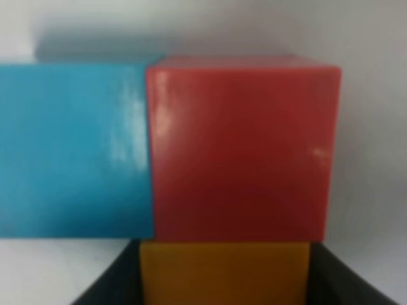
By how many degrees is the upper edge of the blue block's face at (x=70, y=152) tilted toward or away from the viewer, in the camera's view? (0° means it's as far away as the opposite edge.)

17 degrees toward.

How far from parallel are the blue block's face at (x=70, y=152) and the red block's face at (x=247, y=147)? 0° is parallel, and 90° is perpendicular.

3 degrees.

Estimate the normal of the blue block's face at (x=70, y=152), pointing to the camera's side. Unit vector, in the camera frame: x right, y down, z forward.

[-0.02, 0.28, -0.96]

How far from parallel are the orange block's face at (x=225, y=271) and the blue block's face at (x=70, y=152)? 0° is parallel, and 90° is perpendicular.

1 degree.

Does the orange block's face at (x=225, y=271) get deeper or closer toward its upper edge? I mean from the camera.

Closer.

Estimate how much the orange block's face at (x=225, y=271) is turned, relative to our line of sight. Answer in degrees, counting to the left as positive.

-3

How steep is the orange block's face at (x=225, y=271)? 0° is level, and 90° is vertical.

1 degree.

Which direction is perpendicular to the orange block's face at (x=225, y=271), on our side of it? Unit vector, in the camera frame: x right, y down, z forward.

[-0.01, 0.28, -0.96]

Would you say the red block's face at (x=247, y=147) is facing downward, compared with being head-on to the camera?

Yes.

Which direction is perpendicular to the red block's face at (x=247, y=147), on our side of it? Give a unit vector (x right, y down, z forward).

[0.00, 0.31, -0.95]

